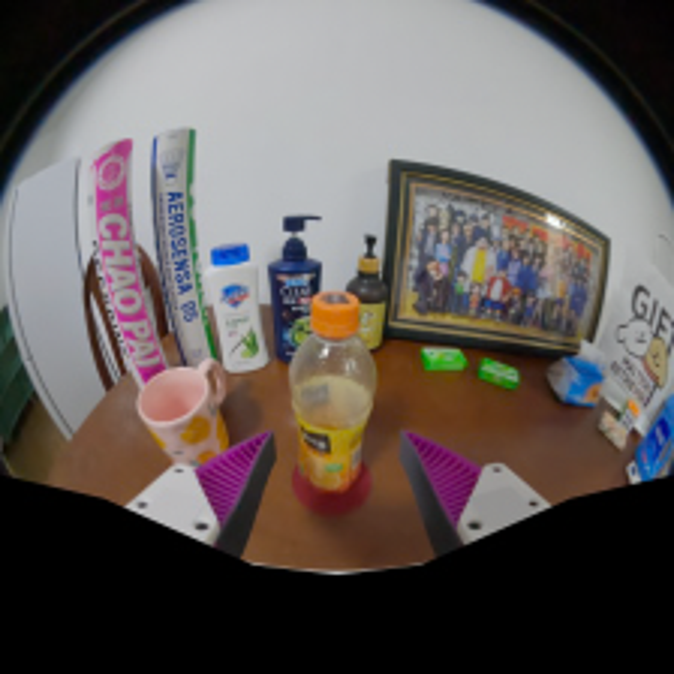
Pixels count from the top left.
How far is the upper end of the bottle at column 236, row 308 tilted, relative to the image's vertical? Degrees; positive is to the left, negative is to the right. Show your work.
Ends: upper column 229, row 244; lower column 246, row 371
Result: 8
